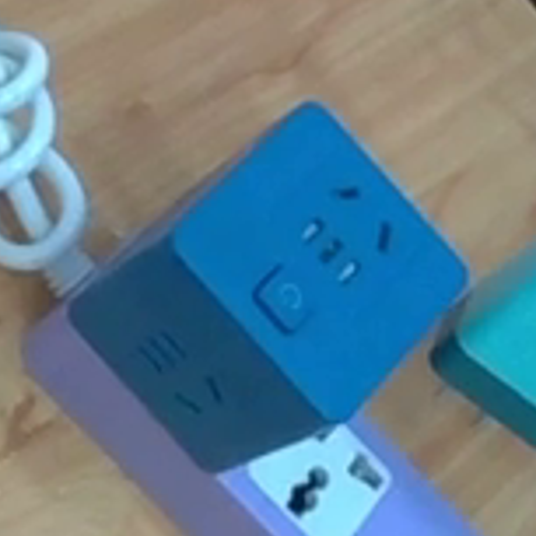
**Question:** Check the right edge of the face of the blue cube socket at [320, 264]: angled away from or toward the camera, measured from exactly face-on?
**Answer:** Away.

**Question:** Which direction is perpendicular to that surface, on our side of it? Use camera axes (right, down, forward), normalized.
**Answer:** [0.50, -0.32, -0.81]

